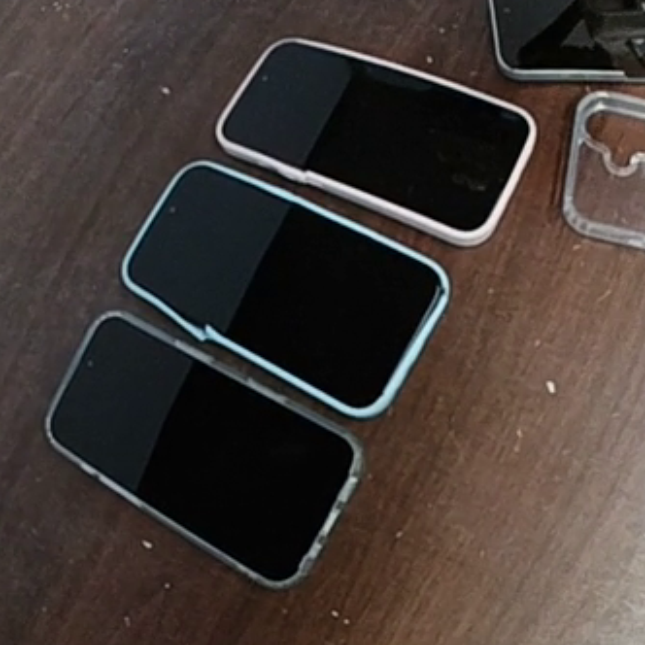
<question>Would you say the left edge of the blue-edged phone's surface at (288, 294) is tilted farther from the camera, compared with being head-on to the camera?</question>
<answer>Yes</answer>
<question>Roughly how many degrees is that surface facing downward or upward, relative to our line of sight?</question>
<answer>Upward by 19°</answer>
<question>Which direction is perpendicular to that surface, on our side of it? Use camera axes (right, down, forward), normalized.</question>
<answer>(-0.24, -0.27, -0.93)</answer>
